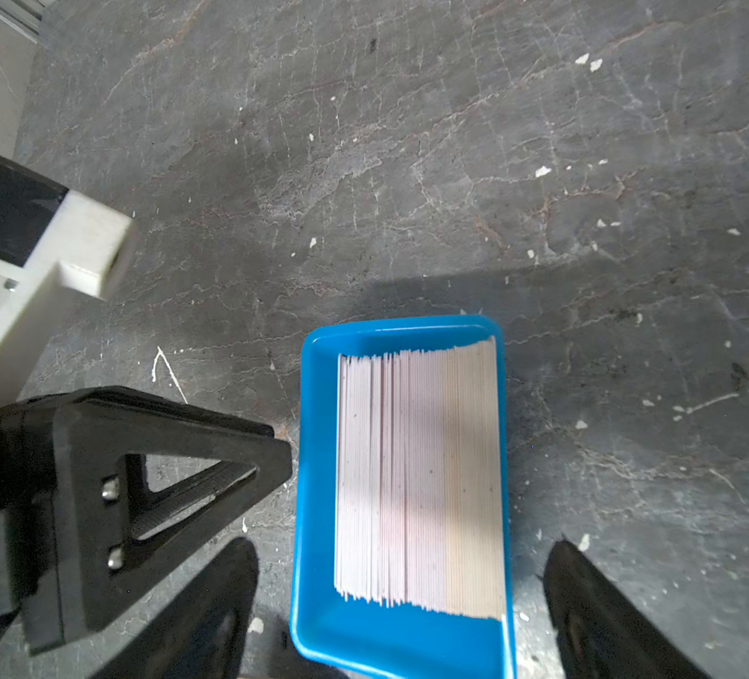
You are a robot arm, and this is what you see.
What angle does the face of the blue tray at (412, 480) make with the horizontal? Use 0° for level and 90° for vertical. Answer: 2°
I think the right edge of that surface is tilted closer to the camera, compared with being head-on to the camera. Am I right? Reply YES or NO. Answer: YES
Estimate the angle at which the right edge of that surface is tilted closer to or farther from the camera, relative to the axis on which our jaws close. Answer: 22° closer to the camera
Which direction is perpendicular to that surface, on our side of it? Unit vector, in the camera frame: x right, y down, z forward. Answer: (-0.46, -0.12, -0.88)
